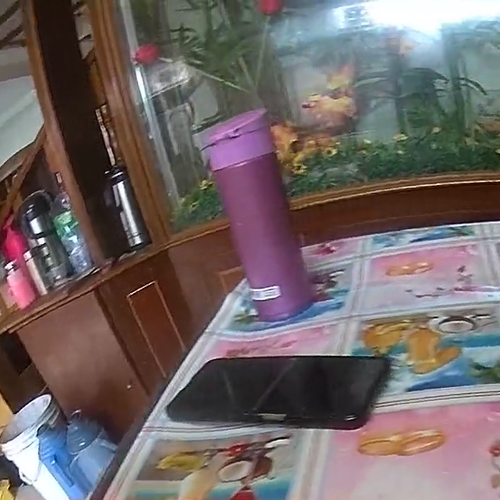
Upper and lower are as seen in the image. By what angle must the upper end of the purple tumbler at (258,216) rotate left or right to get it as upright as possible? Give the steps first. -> Ends: upper (232,117); lower (288,317)
Axis, lower to upper (right, down, forward): x=-0.31, y=-0.93, z=-0.22
Up: x=-0.30, y=-0.93, z=-0.22
Result: 0 degrees
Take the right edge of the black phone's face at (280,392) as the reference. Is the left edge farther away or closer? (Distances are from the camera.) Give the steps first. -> Normal (right, down, forward): x=-0.27, y=-0.92, z=-0.27
Result: Farther away
